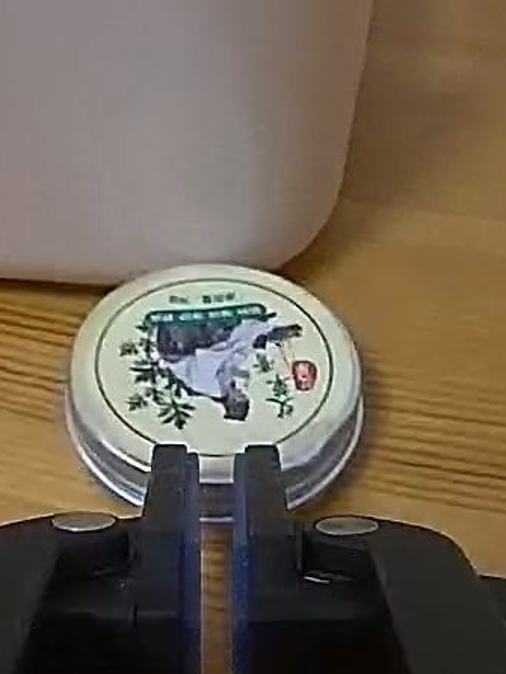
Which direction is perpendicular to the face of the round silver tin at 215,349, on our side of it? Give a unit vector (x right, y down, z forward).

(0.02, -0.85, -0.53)

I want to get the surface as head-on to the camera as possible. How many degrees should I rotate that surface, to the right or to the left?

0 deg.

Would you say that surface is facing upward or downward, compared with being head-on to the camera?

Up.

